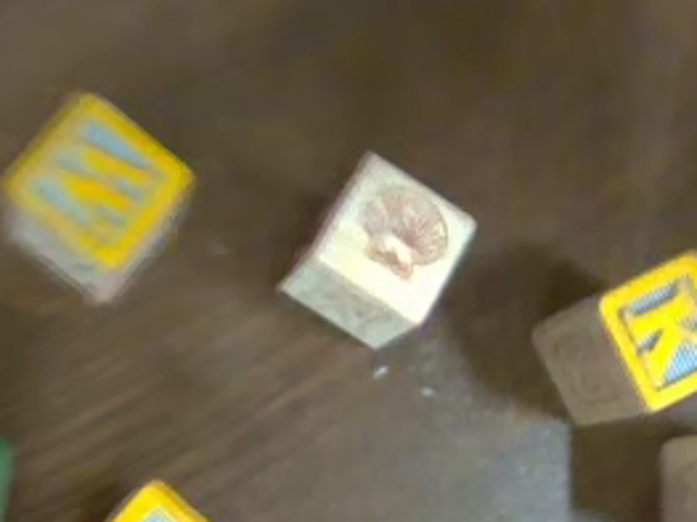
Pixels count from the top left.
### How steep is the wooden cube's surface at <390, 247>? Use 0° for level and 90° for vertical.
0°

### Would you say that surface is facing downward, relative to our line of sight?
No

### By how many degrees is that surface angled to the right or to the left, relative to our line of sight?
23° right

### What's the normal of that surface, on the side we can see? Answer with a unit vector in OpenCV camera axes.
[0.32, -0.31, -0.89]

